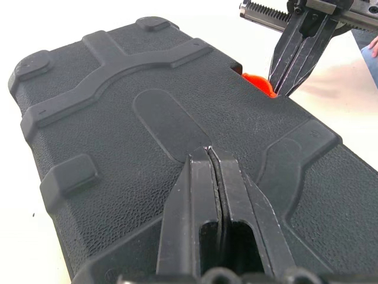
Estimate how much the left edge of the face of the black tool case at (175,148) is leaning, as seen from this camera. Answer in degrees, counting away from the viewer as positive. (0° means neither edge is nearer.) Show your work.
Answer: Normal (right, down, forward): x=-0.01, y=-0.61, z=-0.79
Result: 4
